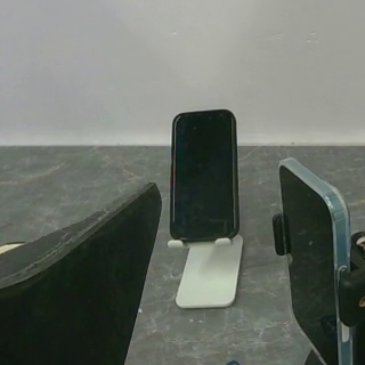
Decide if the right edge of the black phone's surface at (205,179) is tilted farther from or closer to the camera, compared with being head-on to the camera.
Closer.
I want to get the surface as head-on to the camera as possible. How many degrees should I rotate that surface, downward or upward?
Turn it 12° down.
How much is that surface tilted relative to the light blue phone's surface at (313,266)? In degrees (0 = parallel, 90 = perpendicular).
67°.
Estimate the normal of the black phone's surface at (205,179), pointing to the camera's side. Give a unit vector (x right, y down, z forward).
[-0.32, -0.20, -0.93]
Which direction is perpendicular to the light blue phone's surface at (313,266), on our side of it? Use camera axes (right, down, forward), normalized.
[-0.95, 0.27, -0.15]
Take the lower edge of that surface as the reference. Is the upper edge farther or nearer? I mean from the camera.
Nearer.
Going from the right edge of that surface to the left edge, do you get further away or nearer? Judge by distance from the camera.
Further away.
